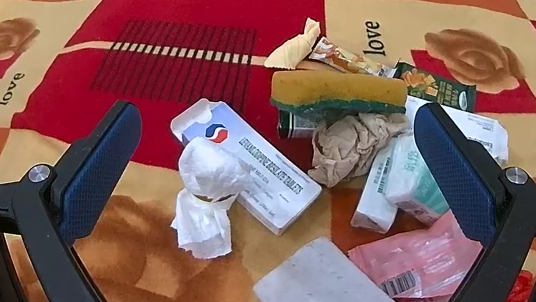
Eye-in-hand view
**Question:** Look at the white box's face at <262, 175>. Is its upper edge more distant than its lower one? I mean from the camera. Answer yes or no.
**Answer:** Yes

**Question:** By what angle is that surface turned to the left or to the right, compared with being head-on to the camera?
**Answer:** Right by 1°

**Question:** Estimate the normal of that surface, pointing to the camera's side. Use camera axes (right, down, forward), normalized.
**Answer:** x=0.03, y=-0.45, z=-0.89

